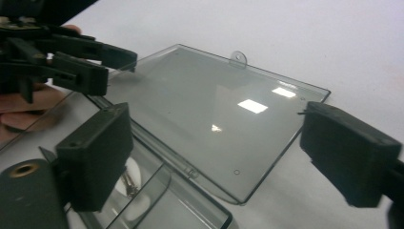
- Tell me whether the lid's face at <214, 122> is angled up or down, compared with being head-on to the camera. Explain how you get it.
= Normal (right, down, forward): x=-0.26, y=-0.59, z=-0.77
Result: up
